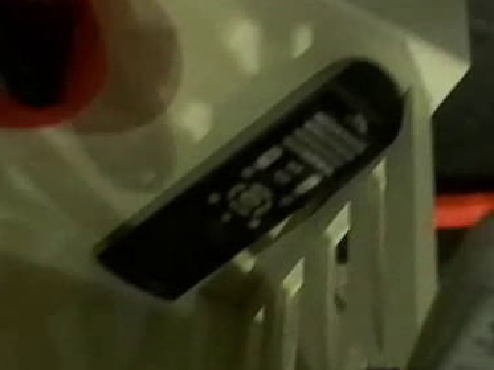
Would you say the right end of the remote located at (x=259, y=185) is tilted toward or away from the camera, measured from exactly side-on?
toward the camera

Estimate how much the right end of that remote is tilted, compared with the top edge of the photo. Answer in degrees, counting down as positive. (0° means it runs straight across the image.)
-39

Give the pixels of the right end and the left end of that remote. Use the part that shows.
(x=392, y=78) and (x=126, y=293)

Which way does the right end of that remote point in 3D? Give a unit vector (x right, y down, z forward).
x=0.60, y=-0.49, z=-0.63

